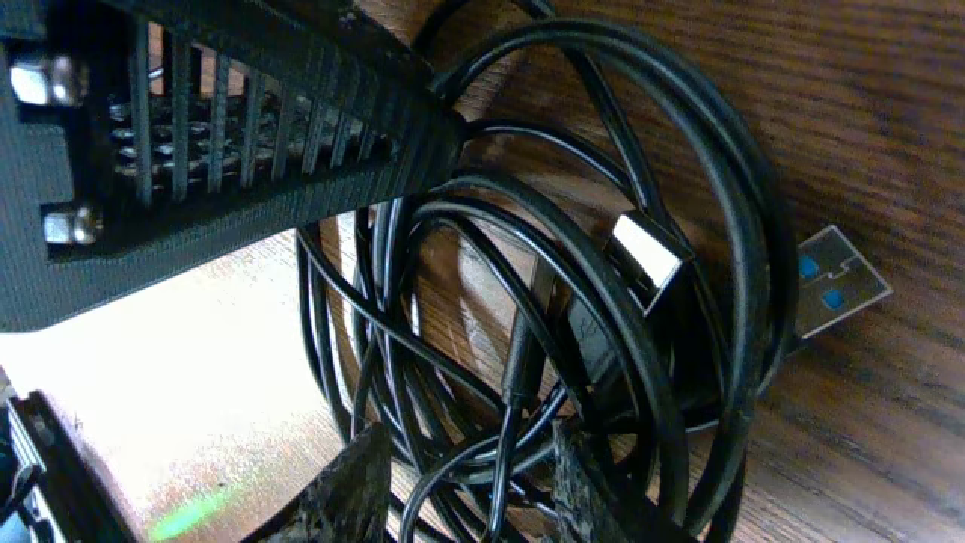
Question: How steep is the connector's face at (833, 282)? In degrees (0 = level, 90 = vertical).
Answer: 1 deg

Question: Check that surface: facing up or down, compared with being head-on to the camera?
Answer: down

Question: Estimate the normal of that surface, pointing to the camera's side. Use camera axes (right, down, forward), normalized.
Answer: [-0.58, 0.16, -0.80]

